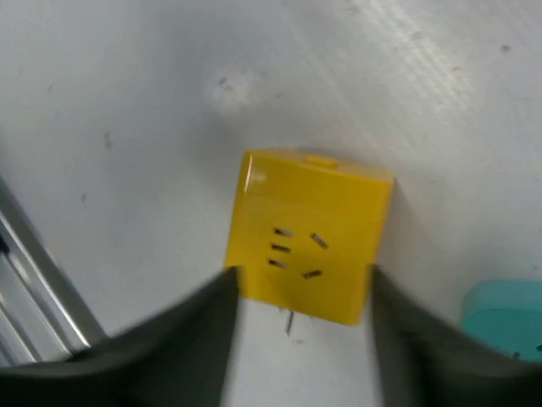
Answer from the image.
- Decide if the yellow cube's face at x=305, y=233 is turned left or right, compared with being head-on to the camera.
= Left.
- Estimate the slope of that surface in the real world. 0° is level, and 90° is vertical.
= 3 degrees.
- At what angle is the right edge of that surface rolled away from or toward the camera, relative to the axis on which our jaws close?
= Toward by 13 degrees.
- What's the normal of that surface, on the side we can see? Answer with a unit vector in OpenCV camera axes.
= [-0.34, 0.06, -0.94]
